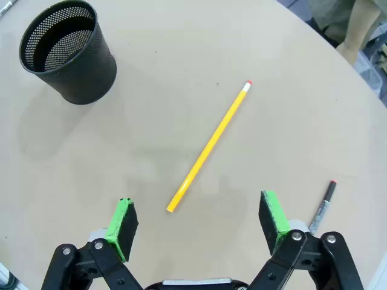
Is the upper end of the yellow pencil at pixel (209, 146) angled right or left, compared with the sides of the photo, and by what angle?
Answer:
Right by 32 degrees.
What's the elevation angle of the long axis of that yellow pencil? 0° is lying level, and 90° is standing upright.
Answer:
1 degree.
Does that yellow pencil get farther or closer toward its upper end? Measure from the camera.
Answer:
Farther.
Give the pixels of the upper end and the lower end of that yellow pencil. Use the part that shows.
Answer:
(250, 80) and (168, 211)
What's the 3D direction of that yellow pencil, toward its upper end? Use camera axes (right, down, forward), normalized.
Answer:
x=0.53, y=-0.83, z=0.17
